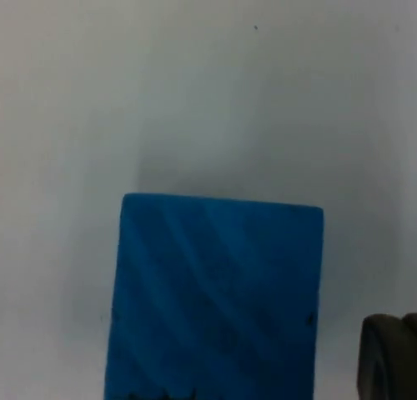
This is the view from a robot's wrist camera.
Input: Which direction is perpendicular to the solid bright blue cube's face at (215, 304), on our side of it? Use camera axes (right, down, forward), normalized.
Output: (0.03, -0.13, -0.99)
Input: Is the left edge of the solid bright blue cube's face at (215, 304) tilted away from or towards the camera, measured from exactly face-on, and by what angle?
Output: Towards by 3°
